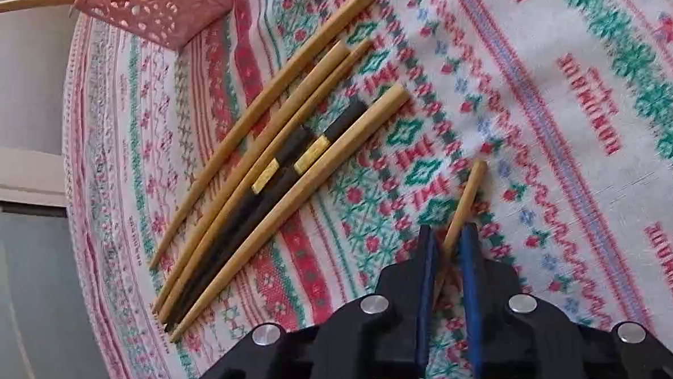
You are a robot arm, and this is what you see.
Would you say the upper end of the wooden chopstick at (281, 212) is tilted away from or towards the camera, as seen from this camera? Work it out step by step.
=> Ends: upper (405, 88); lower (172, 341)
Axis, lower to upper (right, down, forward): (0.66, -0.63, -0.40)
Result: towards
